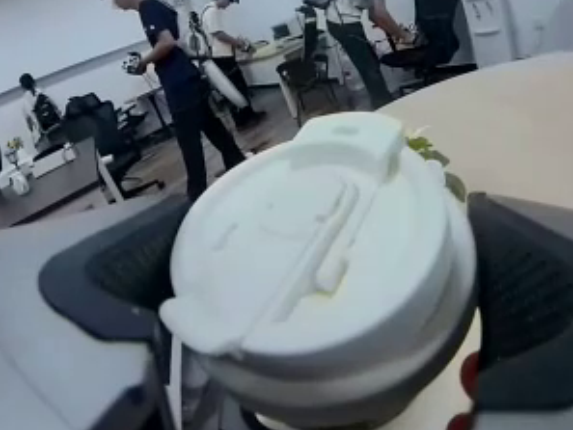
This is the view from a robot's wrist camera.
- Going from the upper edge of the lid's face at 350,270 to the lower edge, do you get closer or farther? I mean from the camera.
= closer
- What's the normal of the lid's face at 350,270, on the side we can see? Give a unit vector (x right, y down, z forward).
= x=-0.24, y=-0.57, z=-0.79
